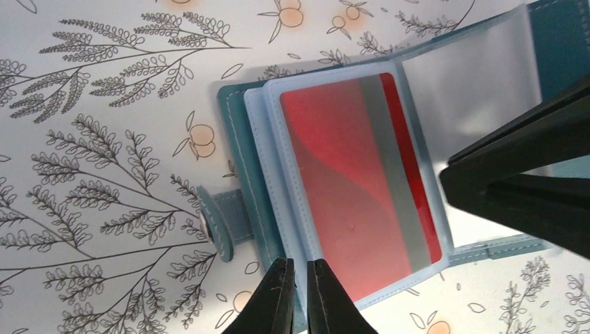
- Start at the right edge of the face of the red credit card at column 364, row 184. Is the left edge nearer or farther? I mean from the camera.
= Nearer.
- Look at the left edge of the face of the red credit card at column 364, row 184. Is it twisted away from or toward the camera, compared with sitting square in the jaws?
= Toward.
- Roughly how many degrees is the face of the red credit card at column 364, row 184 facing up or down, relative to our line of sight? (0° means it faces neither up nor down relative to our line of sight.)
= 1° up.
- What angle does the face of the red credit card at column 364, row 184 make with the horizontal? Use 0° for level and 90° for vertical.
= 5°.
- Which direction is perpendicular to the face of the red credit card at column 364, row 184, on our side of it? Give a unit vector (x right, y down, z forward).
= x=0.31, y=-0.07, z=-0.95
